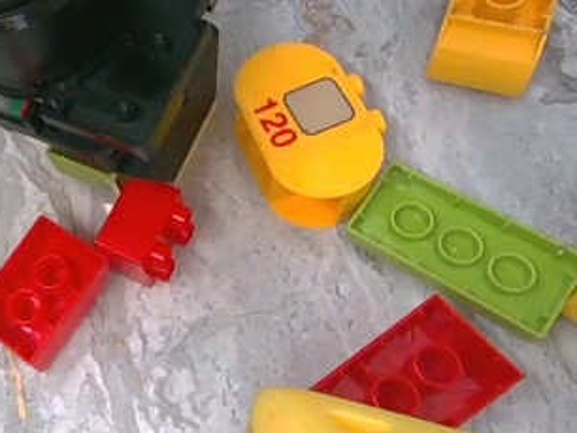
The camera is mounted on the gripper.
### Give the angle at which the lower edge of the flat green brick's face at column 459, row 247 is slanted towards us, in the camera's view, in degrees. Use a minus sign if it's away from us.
18

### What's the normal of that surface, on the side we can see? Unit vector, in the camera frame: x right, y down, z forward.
(0.04, -0.34, -0.94)

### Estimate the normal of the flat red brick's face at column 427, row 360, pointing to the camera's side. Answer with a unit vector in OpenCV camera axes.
(0.06, -0.29, -0.96)

